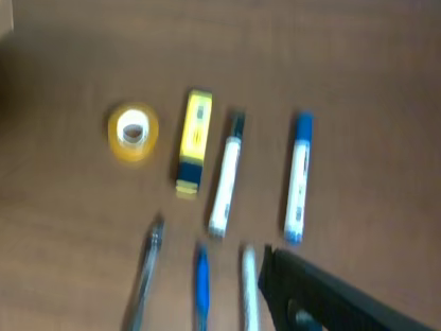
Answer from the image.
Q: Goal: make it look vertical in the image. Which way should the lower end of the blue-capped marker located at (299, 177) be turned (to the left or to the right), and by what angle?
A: turn it 7° right
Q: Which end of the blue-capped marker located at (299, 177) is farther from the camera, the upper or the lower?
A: upper
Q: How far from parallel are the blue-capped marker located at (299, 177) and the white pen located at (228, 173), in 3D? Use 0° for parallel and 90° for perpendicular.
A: 1°
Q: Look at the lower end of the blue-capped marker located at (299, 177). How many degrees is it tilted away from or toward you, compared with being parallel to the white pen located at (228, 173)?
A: 1° away
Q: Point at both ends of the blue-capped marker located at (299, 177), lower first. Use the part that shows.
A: (291, 242) and (306, 112)
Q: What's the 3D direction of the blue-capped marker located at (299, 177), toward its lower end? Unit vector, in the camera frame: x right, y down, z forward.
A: x=-0.19, y=0.91, z=-0.38
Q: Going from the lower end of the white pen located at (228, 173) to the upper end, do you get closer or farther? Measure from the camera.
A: farther
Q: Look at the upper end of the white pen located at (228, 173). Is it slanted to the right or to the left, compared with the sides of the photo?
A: right
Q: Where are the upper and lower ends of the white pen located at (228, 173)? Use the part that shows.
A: (240, 111) and (216, 235)
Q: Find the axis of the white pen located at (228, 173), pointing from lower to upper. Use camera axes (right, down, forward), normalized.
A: x=0.19, y=-0.90, z=0.40
